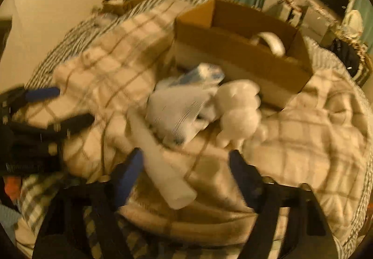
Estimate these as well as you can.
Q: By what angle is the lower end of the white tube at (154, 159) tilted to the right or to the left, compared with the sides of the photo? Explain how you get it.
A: Ends: lower (183, 207); upper (130, 107)
Result: 28° right
